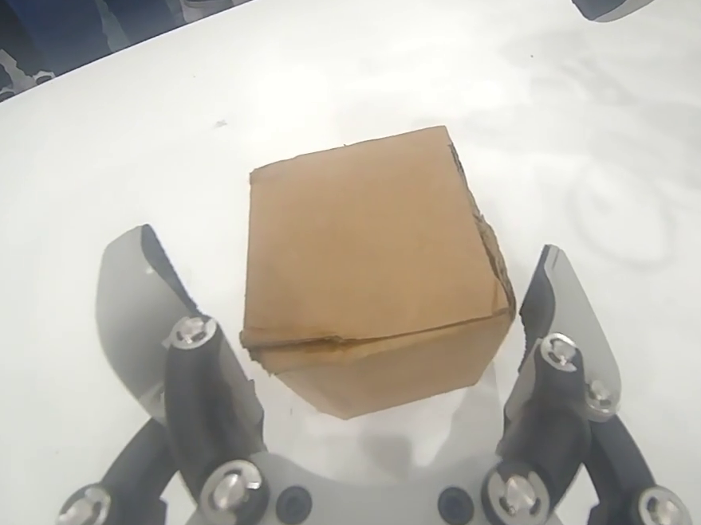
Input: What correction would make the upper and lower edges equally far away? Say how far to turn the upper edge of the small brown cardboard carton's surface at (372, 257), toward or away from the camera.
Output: Turn it 35 degrees toward the camera
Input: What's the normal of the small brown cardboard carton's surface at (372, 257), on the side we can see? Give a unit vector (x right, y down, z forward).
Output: x=-0.15, y=-0.56, z=-0.81
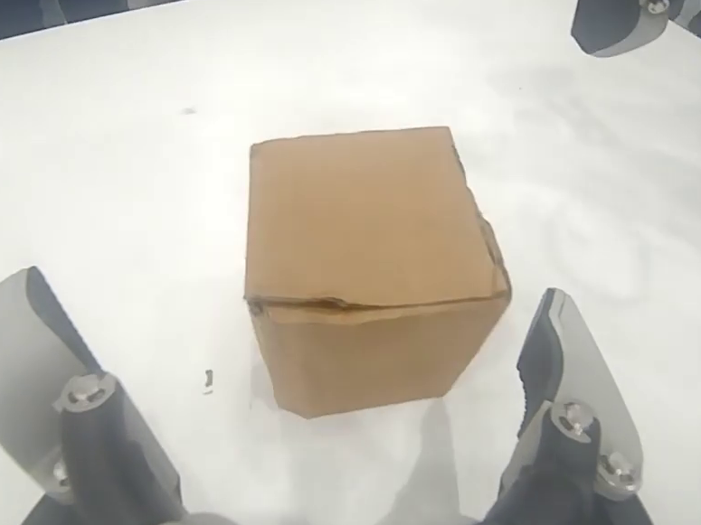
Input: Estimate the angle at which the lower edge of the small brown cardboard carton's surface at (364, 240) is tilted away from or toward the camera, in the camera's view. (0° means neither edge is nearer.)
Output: 38 degrees toward the camera
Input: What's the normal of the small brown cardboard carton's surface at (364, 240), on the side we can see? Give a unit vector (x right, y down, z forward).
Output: x=0.04, y=-0.58, z=-0.81
